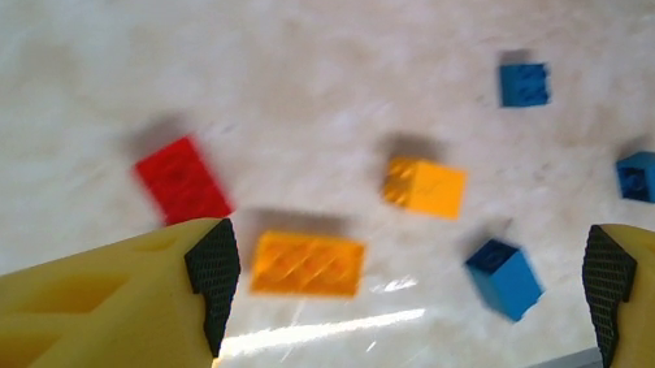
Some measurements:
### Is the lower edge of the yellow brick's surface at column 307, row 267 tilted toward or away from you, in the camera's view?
Away

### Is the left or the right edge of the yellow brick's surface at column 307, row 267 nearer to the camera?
Left

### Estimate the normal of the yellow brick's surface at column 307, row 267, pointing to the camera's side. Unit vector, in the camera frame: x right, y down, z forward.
[0.33, 0.11, -0.94]

